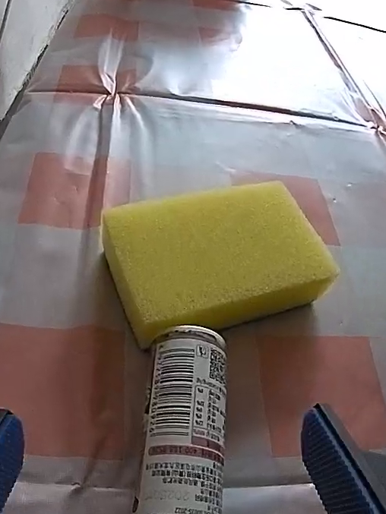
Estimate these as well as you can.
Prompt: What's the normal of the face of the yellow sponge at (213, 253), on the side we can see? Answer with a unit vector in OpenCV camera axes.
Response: [0.17, -0.59, -0.79]

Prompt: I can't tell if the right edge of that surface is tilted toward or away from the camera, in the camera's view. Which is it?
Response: away

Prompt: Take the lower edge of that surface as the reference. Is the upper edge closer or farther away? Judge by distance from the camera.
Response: farther away

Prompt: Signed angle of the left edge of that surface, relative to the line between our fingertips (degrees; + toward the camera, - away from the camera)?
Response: 6

